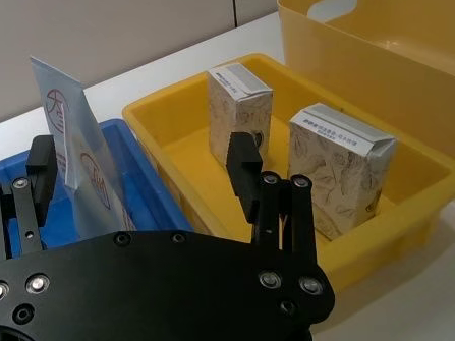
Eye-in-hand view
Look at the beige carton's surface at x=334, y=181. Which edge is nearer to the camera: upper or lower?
Upper.
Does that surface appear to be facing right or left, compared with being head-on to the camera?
Left.
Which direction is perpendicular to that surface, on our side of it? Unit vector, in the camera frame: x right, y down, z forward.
(-0.76, 0.48, -0.44)
